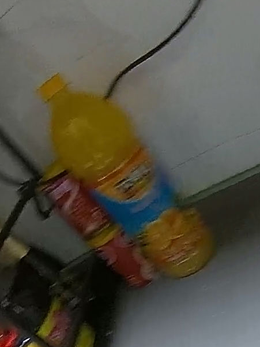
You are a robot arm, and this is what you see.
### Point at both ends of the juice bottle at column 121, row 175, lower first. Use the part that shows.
column 197, row 271 and column 49, row 79

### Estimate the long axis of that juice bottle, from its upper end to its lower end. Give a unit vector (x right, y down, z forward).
x=0.60, y=0.77, z=0.23

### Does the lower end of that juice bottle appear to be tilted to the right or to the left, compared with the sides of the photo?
To the right

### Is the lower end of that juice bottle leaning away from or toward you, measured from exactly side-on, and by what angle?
14° away from me

